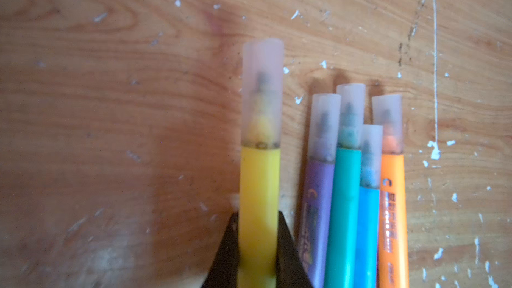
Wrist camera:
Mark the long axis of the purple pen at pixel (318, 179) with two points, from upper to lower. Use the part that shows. (327, 93) and (307, 285)
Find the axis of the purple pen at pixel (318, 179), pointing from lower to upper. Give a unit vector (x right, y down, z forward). (0.14, -0.99, -0.06)
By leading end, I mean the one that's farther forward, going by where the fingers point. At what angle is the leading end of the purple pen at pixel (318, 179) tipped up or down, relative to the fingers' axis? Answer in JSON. {"direction": "up", "degrees": 60}
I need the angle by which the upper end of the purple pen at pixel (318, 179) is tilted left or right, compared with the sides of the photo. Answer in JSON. {"direction": "right", "degrees": 6}
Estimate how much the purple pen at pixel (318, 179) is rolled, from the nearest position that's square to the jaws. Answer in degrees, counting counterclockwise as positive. -9
